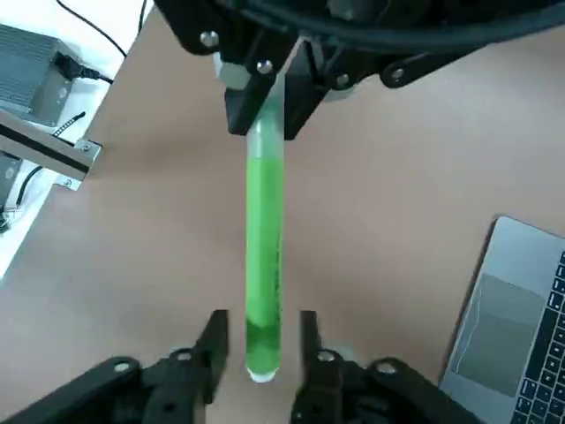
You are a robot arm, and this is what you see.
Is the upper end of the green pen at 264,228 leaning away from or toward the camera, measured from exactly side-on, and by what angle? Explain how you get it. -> Ends: upper 267,78; lower 261,382
Axis, lower to upper (right, down, forward): x=0.02, y=-1.00, z=0.00
Result: Toward by 3 deg.
